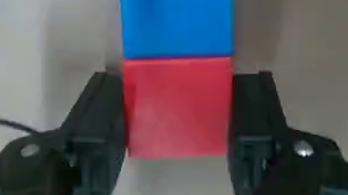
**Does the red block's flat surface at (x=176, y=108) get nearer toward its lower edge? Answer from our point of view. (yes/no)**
no

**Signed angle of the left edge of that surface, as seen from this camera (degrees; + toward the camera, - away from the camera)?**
-3

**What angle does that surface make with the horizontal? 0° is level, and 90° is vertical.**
1°

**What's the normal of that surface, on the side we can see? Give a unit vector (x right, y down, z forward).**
(-0.05, 0.43, -0.90)

